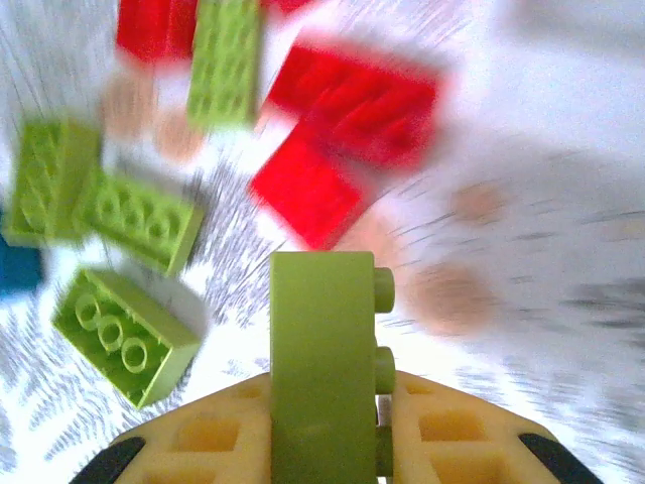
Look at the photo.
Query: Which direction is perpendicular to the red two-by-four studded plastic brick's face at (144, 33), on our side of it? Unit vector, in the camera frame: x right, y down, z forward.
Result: [-0.30, -0.05, -0.95]
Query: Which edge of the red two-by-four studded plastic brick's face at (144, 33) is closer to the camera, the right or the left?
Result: right
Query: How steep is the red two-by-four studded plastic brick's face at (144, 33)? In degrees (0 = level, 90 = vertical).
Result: 2°
